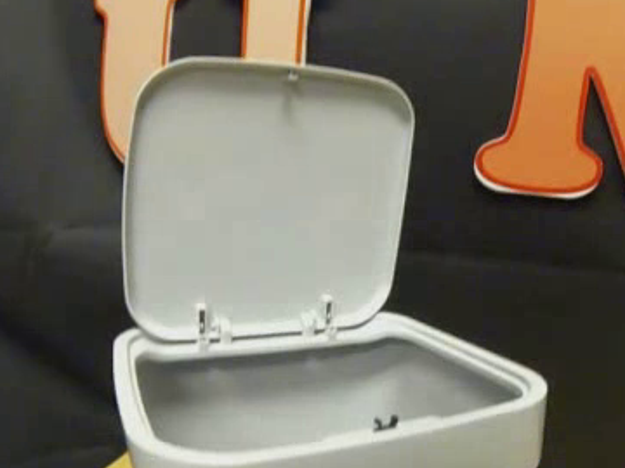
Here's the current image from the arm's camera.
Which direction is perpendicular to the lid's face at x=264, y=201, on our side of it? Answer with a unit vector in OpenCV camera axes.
(0.39, 0.12, -0.91)
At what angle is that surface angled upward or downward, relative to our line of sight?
3° downward.
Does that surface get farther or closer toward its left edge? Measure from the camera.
Closer.
